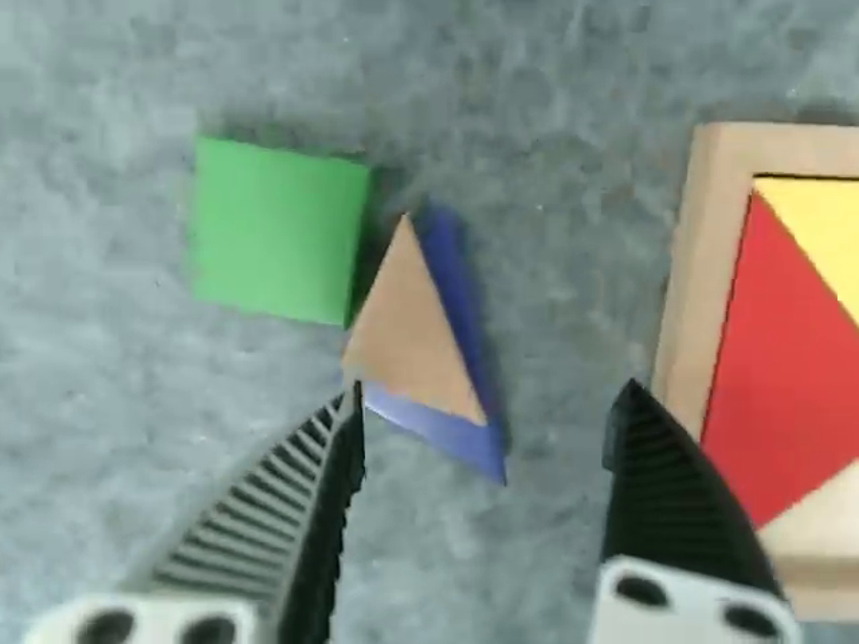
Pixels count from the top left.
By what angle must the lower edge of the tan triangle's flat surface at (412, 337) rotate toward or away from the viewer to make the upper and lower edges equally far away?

turn it toward the viewer by 13°

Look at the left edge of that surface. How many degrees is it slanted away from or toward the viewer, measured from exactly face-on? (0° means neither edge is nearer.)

away by 1°

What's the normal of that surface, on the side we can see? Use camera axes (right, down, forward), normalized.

x=0.00, y=0.21, z=-0.98

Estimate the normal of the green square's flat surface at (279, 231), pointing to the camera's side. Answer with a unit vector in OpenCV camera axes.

x=0.01, y=0.24, z=-0.97

